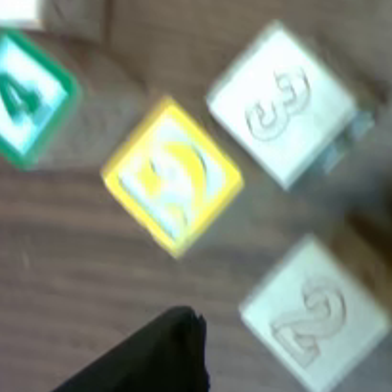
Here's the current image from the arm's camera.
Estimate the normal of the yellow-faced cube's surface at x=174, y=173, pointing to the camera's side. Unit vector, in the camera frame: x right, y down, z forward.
(-0.48, 0.11, -0.87)

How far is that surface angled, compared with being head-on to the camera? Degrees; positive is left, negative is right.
31

